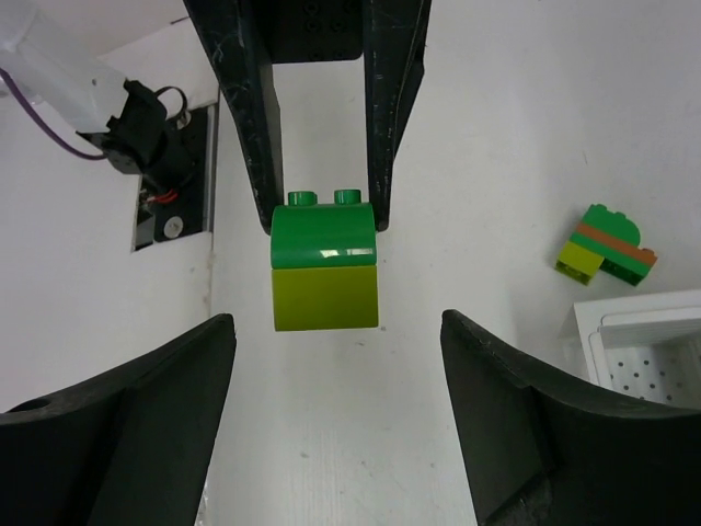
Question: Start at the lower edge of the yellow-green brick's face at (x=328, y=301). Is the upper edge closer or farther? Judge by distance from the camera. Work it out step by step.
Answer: Normal (right, down, forward): (0.02, 0.11, -0.99)
Result: Closer

